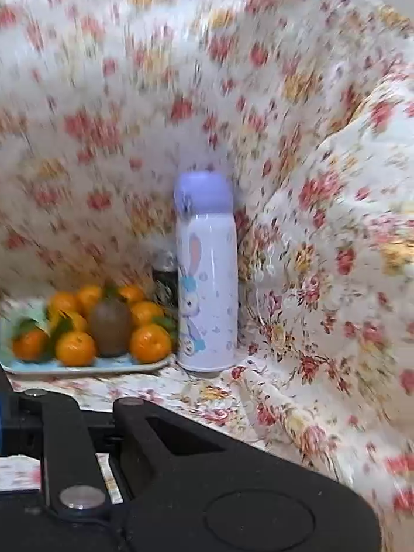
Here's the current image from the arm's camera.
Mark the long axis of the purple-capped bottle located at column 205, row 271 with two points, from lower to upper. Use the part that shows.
column 202, row 372 and column 199, row 171

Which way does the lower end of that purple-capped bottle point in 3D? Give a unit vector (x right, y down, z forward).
[0.02, 0.99, 0.11]

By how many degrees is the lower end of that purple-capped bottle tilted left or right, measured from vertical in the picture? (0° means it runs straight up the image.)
1° right

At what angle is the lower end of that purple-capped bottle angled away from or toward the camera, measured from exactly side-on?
6° away

